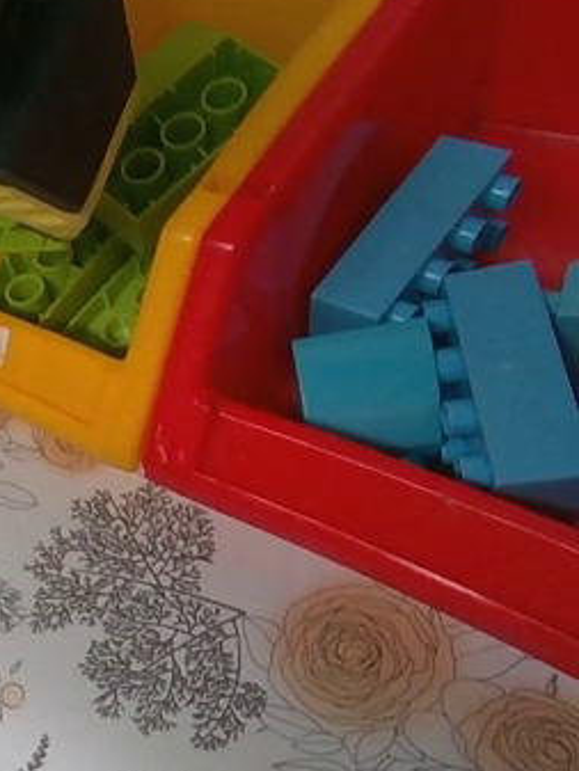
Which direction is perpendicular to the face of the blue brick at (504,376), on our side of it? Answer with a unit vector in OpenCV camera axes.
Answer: (-0.04, -0.56, -0.83)
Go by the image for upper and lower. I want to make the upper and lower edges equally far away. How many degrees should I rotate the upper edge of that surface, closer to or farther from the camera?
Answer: Turn it 34 degrees closer to the camera.
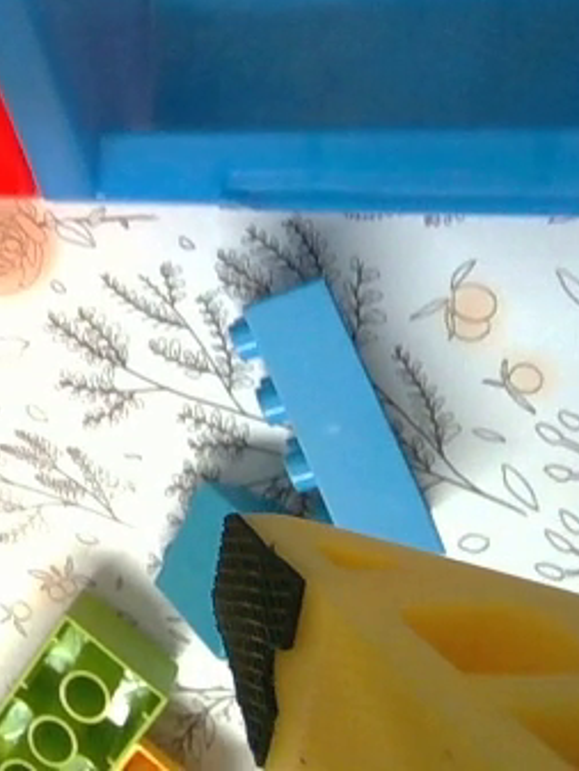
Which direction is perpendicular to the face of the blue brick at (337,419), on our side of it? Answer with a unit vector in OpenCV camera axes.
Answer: (-0.03, 0.14, -0.99)
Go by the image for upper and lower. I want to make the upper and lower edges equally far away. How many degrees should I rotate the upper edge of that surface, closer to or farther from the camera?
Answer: Turn it 10 degrees farther from the camera.
